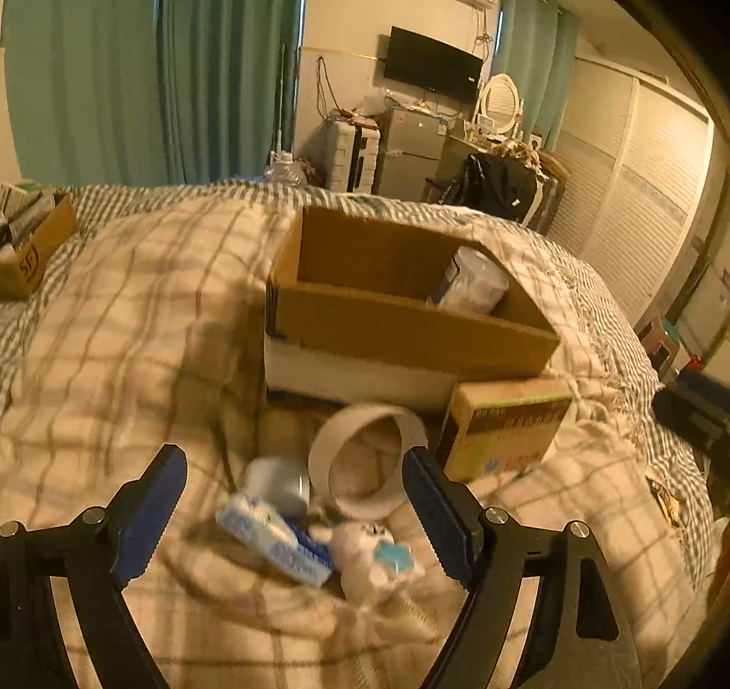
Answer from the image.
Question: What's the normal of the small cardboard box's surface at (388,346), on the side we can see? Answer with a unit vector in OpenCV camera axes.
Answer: x=0.05, y=0.56, z=-0.83

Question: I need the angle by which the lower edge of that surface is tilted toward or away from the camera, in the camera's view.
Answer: 35 deg away

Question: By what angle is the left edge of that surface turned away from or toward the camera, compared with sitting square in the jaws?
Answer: 8 deg away

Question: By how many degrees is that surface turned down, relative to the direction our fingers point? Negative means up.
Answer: 22

